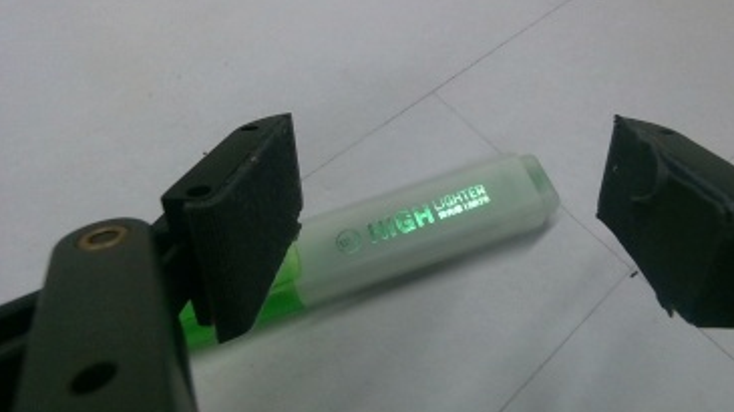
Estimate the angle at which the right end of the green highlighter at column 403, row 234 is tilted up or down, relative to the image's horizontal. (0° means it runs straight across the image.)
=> Up by 20°
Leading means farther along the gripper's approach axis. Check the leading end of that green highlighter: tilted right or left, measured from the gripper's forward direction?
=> Right
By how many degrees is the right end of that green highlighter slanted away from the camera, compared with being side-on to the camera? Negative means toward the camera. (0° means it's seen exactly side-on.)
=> 6
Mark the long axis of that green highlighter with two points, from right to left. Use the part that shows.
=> column 551, row 179 and column 247, row 291
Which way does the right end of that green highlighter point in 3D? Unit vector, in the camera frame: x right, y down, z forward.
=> x=0.94, y=-0.33, z=0.04
